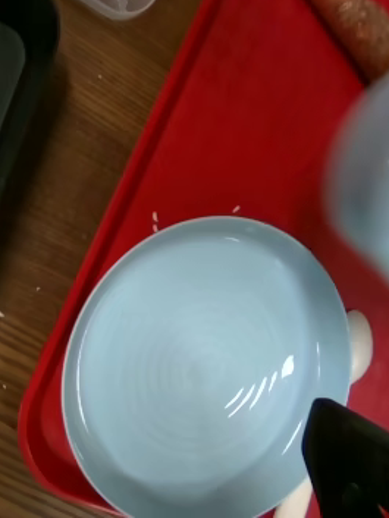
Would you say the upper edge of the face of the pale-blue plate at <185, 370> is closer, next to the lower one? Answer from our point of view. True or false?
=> true
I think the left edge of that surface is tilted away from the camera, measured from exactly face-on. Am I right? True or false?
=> false
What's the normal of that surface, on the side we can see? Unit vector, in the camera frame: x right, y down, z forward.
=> [0.45, 0.09, -0.89]
